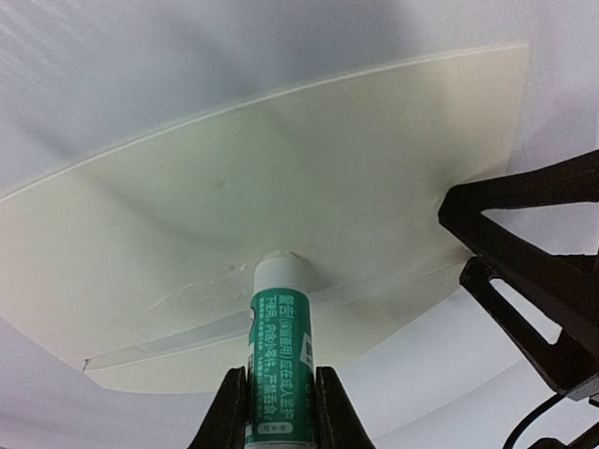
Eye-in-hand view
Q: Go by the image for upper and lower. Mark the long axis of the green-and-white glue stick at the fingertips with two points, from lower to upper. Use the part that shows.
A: (280, 448) and (281, 253)
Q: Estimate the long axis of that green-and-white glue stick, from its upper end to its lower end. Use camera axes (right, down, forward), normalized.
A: (0.03, 0.69, -0.72)
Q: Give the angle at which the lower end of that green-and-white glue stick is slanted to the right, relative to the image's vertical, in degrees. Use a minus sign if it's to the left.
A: 0
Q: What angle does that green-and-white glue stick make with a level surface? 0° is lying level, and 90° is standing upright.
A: 77 deg.
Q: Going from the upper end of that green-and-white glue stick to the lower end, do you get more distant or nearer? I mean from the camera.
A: Nearer.
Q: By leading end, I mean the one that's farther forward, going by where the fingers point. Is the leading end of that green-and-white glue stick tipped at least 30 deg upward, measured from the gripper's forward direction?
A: Nope.
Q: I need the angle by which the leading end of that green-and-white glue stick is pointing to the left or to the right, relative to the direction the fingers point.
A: Right by 1 deg.
